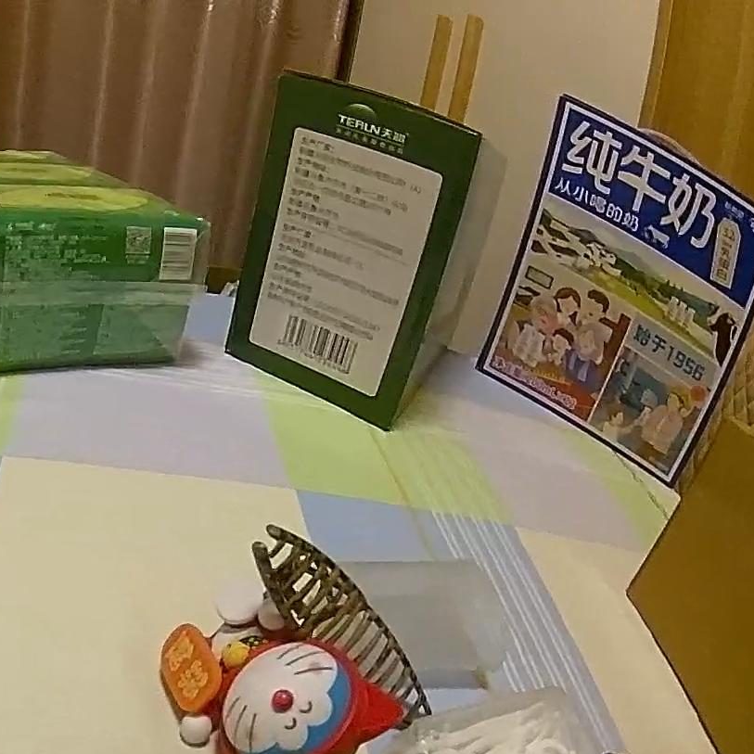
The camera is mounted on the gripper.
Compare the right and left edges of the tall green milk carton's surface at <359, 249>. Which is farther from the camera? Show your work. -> Normal (right, down, forward): [-0.25, 0.25, -0.94]
Result: Left.
